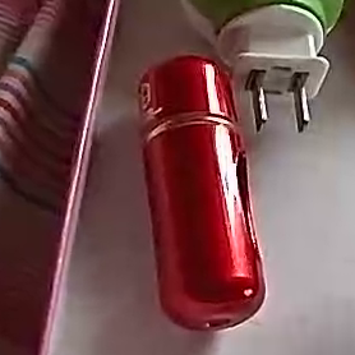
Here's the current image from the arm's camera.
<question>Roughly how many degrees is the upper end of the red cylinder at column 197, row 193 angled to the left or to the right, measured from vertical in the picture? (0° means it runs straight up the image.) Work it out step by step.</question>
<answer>Ends: upper column 182, row 55; lower column 212, row 331
Result: Left by 6 degrees.</answer>
